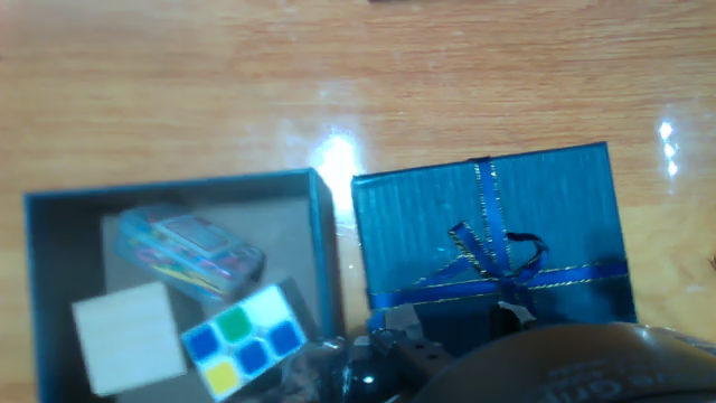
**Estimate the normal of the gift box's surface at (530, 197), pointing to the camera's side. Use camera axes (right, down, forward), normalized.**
[-0.01, -0.06, -1.00]

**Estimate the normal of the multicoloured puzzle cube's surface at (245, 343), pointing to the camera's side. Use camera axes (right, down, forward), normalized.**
[-0.01, -0.06, -1.00]

